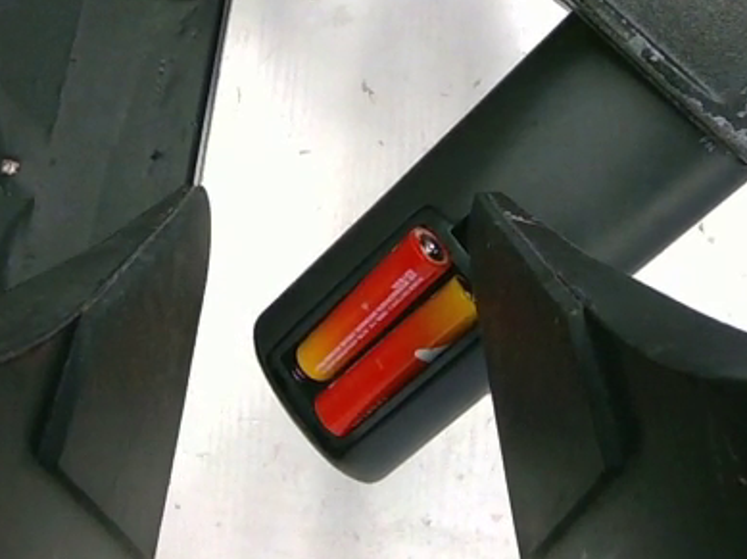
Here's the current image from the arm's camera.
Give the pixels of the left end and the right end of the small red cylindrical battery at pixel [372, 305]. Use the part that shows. [302, 373] and [439, 240]
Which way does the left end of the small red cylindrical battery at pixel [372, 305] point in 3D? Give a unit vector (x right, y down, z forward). (-0.66, 0.64, 0.40)
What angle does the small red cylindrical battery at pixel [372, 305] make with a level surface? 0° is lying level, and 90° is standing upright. 29°
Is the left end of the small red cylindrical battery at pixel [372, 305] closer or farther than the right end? Farther
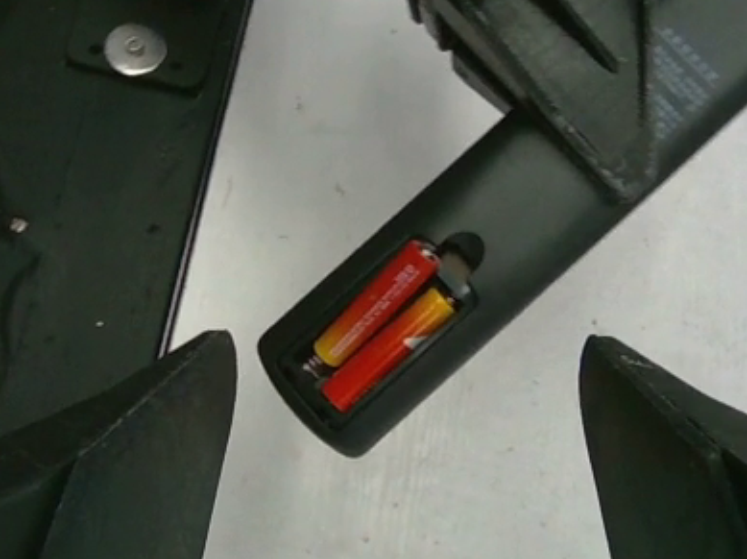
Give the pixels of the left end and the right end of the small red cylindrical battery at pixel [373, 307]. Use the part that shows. [313, 366] and [433, 248]
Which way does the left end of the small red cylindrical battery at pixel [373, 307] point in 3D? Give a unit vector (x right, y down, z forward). (-0.71, 0.70, 0.11)
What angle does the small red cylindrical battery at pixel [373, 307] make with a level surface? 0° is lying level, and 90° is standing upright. 23°
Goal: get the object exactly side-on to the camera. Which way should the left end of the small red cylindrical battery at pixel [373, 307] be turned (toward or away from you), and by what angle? Turn it toward me by 8°
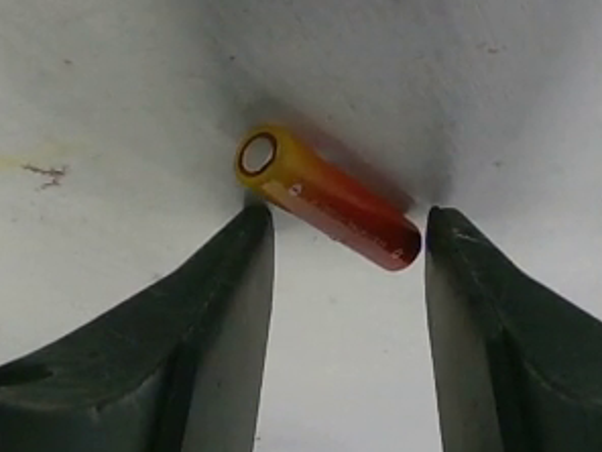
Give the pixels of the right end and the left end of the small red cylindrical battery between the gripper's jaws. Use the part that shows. [416, 255] and [242, 140]
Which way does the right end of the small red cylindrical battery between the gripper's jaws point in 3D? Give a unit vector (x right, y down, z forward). (0.64, 0.38, 0.67)
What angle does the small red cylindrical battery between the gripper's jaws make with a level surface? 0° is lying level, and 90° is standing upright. 4°
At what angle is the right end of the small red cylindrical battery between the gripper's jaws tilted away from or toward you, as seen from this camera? Away from me by 44°
